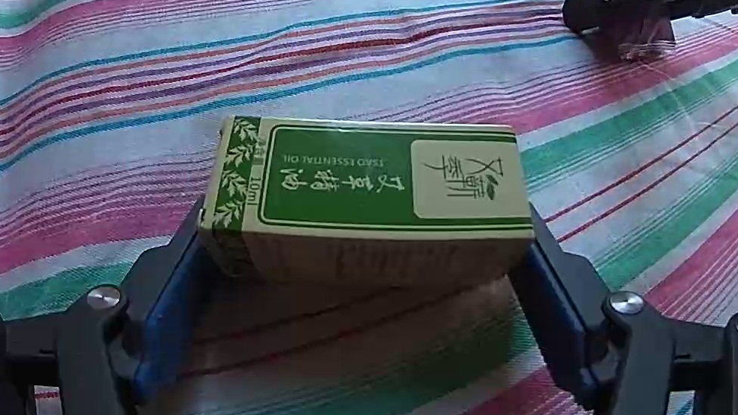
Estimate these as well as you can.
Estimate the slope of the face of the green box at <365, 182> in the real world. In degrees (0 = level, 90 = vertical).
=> 5°
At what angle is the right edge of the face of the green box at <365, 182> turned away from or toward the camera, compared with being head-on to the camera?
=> away from the camera by 3°
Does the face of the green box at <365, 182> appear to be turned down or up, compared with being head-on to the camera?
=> up
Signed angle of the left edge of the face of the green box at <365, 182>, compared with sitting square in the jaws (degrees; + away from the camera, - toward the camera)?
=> -2
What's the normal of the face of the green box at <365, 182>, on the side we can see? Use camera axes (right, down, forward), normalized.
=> x=0.05, y=-0.47, z=-0.88
